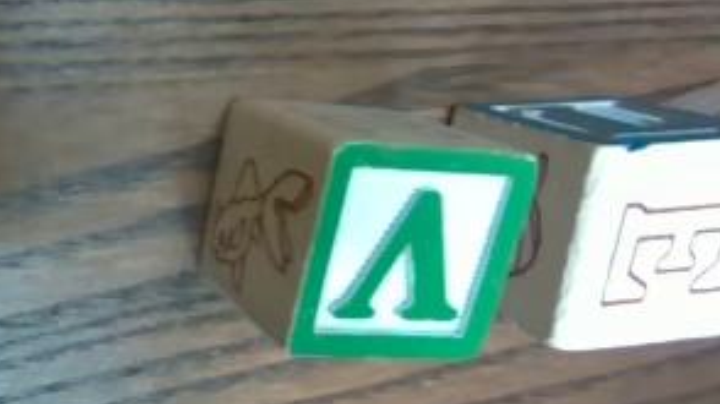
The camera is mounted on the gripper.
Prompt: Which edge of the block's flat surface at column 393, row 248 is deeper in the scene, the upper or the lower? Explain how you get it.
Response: Normal (right, down, forward): (0.51, 0.28, -0.81)
Result: The lower edge

